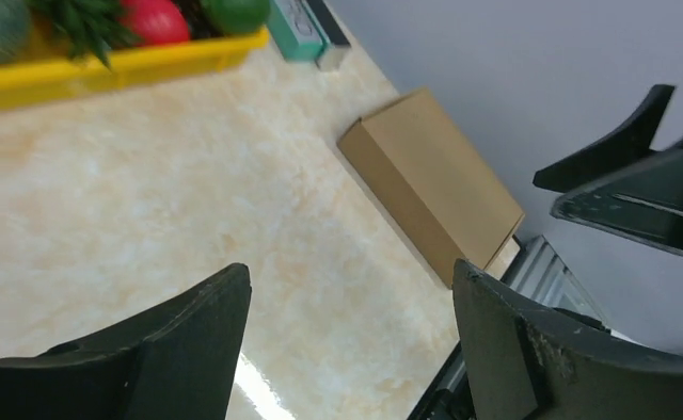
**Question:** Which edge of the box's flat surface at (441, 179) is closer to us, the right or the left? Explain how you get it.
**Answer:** Normal (right, down, forward): (0.50, -0.43, -0.75)
Result: Left.

